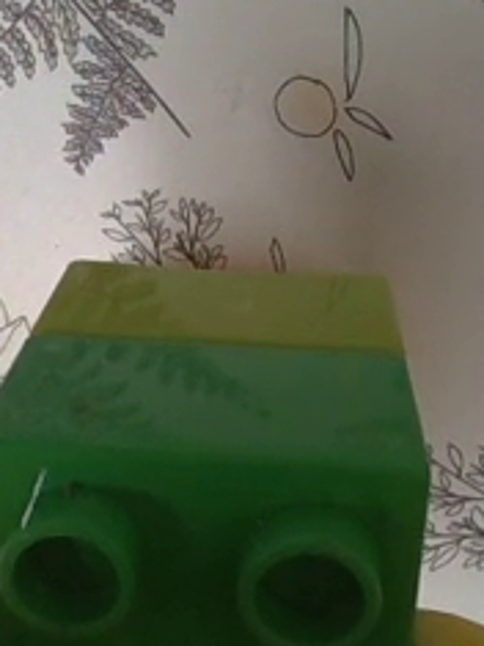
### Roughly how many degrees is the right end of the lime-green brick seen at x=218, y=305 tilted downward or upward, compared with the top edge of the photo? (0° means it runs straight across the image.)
Downward by 3°

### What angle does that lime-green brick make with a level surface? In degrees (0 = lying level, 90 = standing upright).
3°

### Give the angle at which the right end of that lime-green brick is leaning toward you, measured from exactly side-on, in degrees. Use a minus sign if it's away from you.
0

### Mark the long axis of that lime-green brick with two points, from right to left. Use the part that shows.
x=404, y=314 and x=35, y=297

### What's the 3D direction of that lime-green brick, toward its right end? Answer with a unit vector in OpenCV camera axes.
(1.00, 0.05, 0.03)

